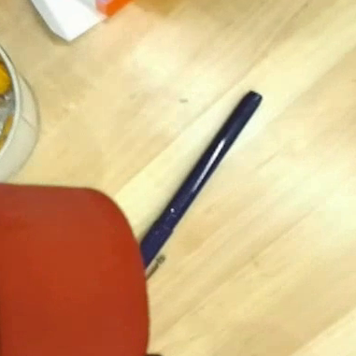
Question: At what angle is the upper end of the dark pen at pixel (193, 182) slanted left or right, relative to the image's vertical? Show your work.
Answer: Ends: upper (256, 92); lower (137, 264)
Result: 35° right

